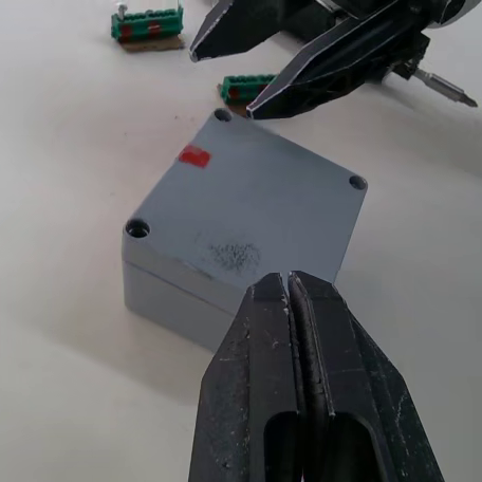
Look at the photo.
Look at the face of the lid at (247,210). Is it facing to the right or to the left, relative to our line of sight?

To the right

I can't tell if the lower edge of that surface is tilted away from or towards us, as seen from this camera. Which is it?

Towards us

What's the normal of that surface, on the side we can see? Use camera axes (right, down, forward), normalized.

x=0.24, y=-0.52, z=-0.82

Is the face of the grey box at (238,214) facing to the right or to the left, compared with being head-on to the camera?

To the right

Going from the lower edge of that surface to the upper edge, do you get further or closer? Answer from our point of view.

Further

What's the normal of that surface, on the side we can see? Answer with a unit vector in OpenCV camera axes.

x=0.25, y=-0.52, z=-0.82

